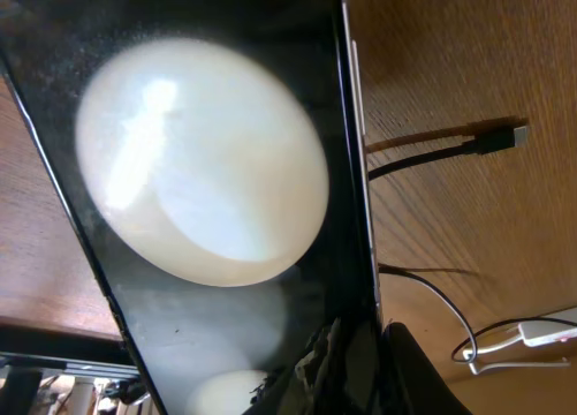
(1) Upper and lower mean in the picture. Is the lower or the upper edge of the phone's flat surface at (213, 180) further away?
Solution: The lower edge
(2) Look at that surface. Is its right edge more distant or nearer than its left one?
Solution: Nearer
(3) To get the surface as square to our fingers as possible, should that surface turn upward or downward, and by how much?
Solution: Turn it upward by 2°
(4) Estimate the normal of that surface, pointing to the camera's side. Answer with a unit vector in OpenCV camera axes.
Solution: (-0.20, 0.46, -0.86)
